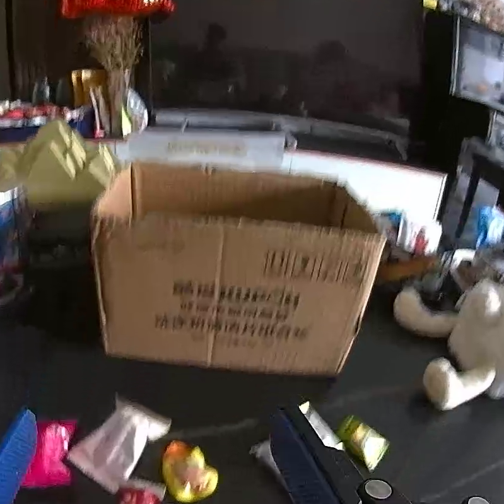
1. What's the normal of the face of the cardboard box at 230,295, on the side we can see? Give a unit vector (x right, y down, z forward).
x=0.03, y=0.50, z=-0.87
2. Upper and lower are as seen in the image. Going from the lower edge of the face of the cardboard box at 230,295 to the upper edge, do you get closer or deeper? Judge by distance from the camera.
Closer.
